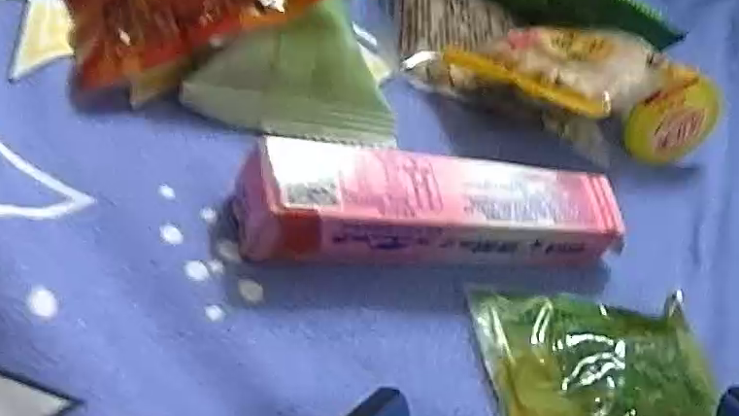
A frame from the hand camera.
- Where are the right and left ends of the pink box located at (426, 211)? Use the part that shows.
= (625, 224) and (228, 198)
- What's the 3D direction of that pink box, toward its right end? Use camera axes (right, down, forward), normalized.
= [0.88, 0.06, 0.47]
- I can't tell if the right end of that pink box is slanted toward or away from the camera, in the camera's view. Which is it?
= Away from the camera
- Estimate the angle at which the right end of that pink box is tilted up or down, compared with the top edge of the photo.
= Down by 4°
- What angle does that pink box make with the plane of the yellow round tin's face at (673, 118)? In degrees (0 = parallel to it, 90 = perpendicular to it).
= 9°
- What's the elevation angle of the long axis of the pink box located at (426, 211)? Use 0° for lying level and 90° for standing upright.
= 0°
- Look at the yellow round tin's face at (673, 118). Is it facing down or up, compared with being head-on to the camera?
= Down
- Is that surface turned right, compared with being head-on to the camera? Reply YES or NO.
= YES
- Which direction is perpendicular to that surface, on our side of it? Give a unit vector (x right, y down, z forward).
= [0.22, 0.52, -0.83]
